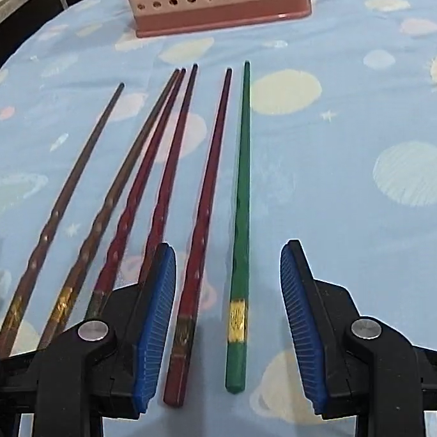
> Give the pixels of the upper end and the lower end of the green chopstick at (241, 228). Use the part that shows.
(246, 61) and (234, 393)
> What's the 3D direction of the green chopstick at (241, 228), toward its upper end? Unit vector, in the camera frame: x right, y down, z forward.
[0.07, -0.78, 0.63]
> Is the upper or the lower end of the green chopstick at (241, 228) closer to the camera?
lower
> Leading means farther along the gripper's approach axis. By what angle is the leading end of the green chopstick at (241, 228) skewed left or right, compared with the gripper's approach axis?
right by 3°
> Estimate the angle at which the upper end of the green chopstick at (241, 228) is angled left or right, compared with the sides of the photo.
right by 2°
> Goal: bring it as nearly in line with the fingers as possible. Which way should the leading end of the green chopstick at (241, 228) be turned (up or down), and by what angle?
turn it down by 27°
